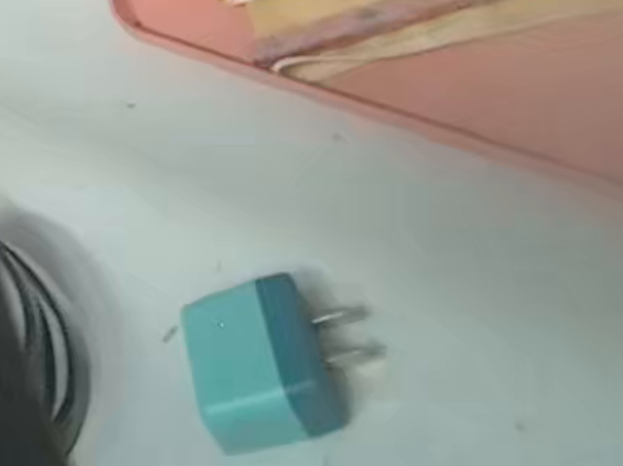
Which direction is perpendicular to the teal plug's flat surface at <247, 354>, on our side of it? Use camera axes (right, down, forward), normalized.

[-0.30, -0.50, -0.81]

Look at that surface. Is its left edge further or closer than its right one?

Further.

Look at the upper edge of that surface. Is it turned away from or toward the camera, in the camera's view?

Away from the camera.

